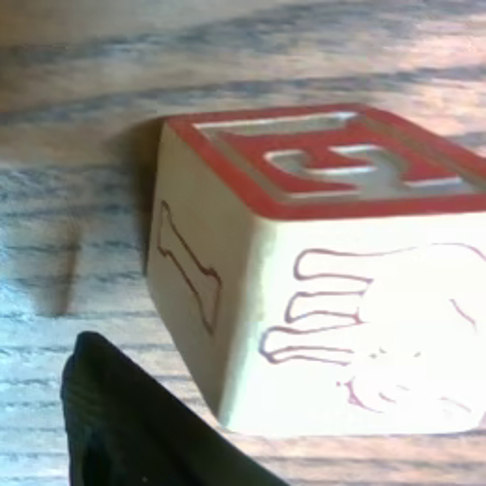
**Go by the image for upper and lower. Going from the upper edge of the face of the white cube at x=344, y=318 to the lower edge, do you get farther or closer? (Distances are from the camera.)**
farther

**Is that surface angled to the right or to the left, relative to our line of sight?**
right

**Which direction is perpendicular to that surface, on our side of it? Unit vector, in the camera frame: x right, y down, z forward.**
[0.40, 0.50, -0.77]

